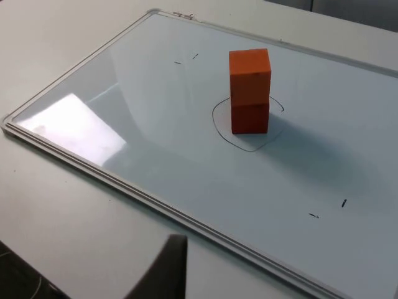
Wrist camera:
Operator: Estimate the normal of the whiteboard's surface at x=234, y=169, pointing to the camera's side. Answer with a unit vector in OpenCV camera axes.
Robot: x=-0.08, y=-0.68, z=-0.73
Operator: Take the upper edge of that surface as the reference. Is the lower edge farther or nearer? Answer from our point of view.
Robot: nearer
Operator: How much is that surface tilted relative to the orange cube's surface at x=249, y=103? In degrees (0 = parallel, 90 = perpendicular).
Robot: 89 degrees
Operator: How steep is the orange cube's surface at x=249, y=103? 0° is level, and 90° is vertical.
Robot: 90 degrees
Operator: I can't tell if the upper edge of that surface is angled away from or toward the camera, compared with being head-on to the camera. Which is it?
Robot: toward
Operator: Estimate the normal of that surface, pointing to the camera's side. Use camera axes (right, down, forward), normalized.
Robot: x=-0.03, y=0.73, z=-0.68
